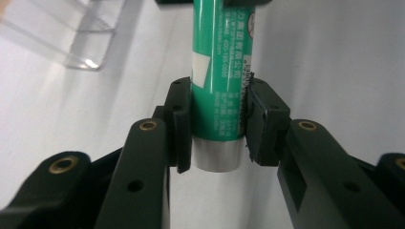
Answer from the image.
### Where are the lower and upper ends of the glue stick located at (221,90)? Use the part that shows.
(216,171) and (227,0)

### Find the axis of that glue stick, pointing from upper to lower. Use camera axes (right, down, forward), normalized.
[-0.04, 0.96, 0.27]

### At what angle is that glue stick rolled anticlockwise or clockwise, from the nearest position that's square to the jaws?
3° clockwise.

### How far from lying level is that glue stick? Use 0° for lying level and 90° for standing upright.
29°.

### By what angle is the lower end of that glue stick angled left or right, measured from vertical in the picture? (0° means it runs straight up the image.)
4° left.

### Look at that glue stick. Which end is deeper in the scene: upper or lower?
The lower end.

